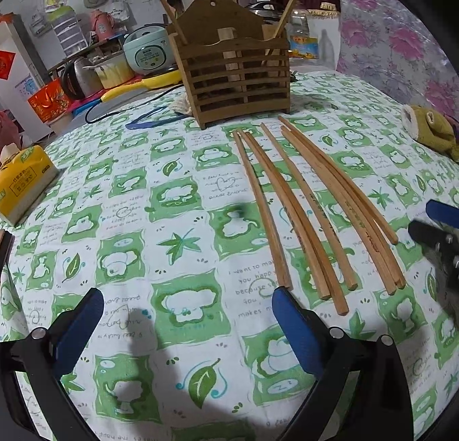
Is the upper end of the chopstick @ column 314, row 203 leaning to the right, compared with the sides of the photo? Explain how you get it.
Ends: upper column 260, row 124; lower column 353, row 290
Result: No.
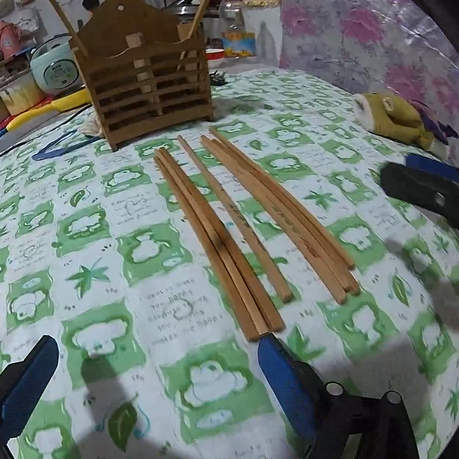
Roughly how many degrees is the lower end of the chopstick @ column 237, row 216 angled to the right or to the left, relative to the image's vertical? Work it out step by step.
Ends: lower column 288, row 301; upper column 177, row 136
Result: Right by 34 deg.
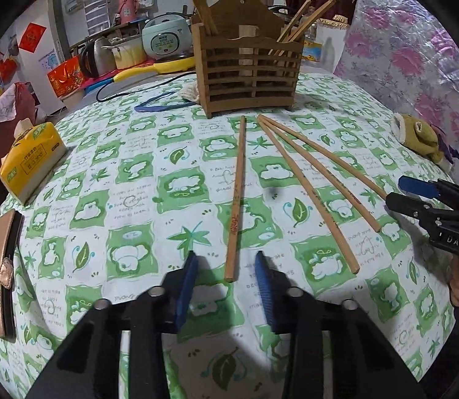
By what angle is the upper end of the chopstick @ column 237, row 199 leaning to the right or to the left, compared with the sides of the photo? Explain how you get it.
Ends: upper column 244, row 115; lower column 228, row 282
Result: Right by 5 deg.
